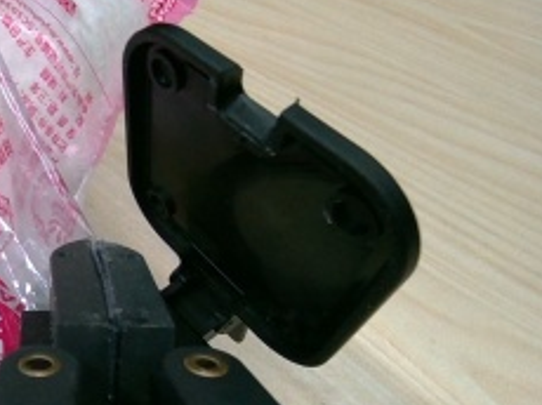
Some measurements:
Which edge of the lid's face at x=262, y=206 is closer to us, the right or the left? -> the right edge
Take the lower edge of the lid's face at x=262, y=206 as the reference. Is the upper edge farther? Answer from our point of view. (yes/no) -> no
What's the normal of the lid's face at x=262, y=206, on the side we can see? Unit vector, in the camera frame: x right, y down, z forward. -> (-0.69, 0.52, -0.50)
